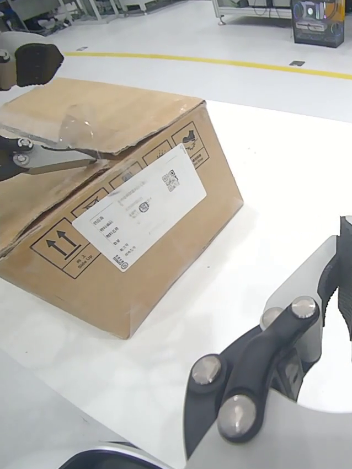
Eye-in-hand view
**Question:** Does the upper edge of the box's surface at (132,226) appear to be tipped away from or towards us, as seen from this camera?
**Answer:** Towards.

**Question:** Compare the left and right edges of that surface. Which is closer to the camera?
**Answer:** Left.

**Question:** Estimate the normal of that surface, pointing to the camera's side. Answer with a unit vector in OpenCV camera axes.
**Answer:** (0.66, 0.29, -0.70)

